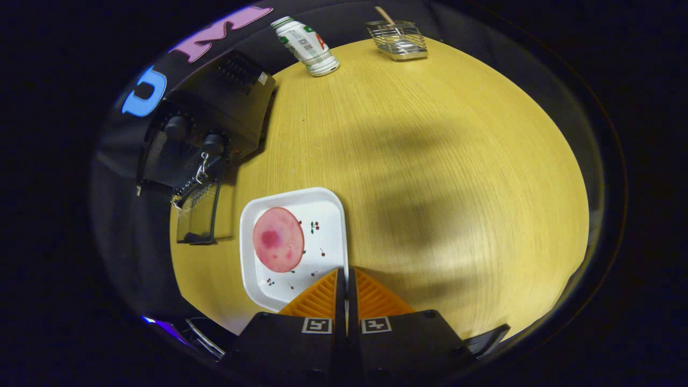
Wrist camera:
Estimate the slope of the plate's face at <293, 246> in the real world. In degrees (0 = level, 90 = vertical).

3 degrees

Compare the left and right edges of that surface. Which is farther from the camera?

Left

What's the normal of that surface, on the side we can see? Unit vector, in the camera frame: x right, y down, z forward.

(-0.34, -0.22, -0.91)

